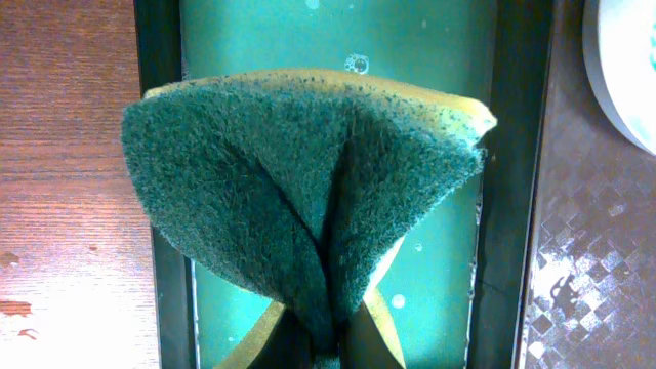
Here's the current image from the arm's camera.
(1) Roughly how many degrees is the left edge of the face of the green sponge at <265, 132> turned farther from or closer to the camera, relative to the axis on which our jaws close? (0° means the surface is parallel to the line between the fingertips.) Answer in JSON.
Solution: {"direction": "farther", "degrees": 1}
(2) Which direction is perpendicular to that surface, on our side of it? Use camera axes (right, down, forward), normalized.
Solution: x=-0.03, y=0.27, z=-0.96
